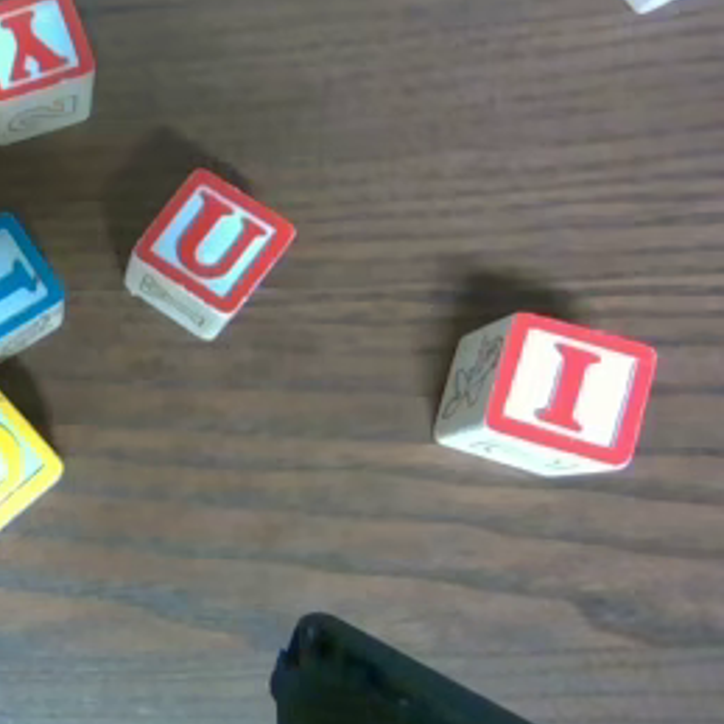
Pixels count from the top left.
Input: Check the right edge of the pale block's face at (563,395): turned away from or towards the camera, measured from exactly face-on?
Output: Away.
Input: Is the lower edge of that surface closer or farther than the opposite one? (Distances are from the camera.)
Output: Closer.
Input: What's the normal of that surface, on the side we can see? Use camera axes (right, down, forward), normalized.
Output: (0.30, -0.19, -0.94)
